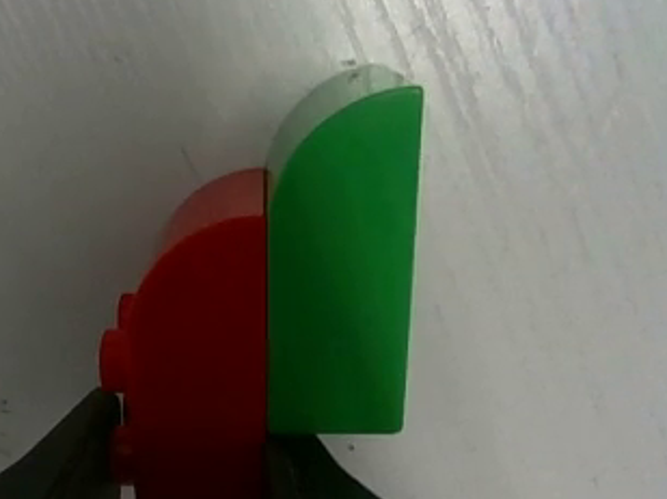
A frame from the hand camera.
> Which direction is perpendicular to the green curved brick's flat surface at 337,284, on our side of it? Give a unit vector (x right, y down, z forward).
[0.03, 0.25, -0.97]
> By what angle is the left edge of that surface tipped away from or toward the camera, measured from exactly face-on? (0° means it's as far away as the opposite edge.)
2° toward.
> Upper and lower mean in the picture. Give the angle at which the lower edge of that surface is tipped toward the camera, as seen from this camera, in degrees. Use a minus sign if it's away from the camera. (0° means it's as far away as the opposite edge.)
-17
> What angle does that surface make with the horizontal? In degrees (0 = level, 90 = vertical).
5°.
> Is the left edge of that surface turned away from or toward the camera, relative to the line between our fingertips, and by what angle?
5° away.
